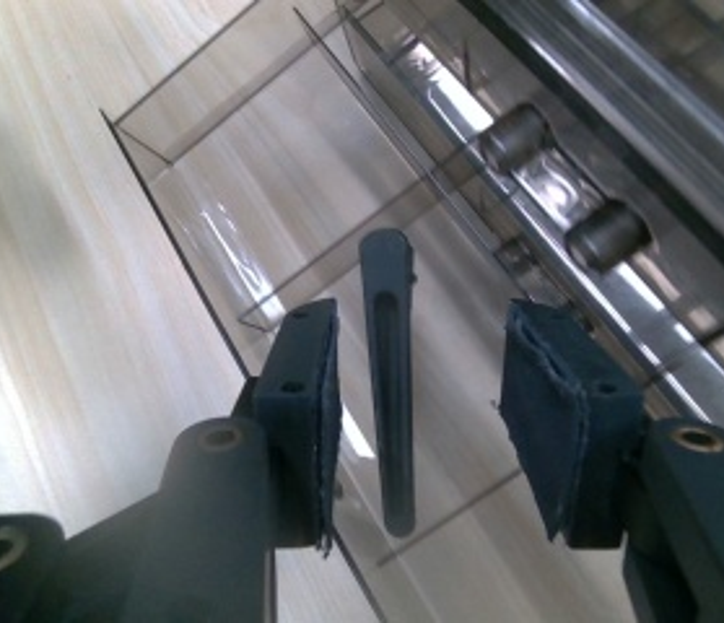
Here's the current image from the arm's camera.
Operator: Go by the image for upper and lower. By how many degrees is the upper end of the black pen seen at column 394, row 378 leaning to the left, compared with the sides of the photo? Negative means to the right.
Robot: 4
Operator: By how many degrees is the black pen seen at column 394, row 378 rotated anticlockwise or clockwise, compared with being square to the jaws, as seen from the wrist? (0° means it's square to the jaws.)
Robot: Anticlockwise by 4°.
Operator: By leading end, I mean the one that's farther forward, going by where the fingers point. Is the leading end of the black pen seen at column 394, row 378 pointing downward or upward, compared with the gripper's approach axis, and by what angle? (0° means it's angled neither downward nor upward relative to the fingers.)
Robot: Up by 71°.
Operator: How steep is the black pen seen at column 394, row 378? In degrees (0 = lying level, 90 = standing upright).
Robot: 15°.
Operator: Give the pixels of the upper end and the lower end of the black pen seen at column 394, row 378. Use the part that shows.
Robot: column 383, row 229 and column 404, row 536
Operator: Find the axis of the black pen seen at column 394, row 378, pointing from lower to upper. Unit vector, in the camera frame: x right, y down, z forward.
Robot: x=-0.07, y=-1.00, z=0.01
